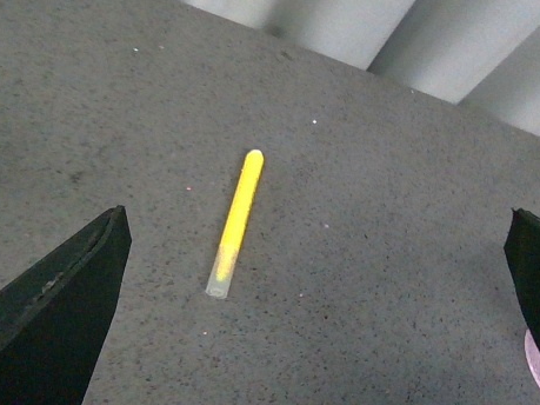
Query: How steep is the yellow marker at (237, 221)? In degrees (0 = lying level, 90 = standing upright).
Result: 2°
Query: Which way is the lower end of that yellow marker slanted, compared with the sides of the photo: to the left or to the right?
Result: left
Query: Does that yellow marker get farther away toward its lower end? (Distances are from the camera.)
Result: nope
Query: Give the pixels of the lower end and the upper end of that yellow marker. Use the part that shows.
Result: (214, 296) and (258, 150)
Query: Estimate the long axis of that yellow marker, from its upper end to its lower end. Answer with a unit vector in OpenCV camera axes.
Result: x=-0.20, y=0.81, z=-0.55
